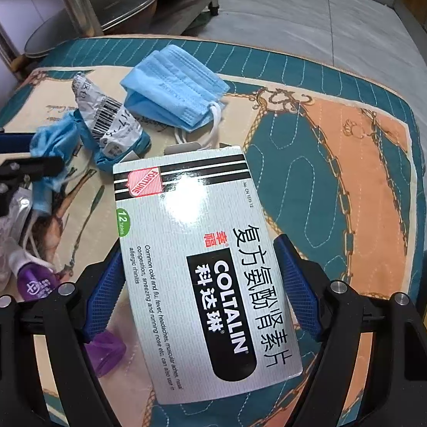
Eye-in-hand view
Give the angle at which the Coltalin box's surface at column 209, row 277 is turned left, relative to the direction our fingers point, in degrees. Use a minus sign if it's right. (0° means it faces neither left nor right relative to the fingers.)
-3
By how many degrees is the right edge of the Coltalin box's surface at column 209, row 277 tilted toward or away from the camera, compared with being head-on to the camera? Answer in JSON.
{"direction": "away", "degrees": 3}
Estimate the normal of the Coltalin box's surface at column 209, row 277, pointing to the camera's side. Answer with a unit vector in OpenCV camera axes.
(0.08, -0.31, -0.95)
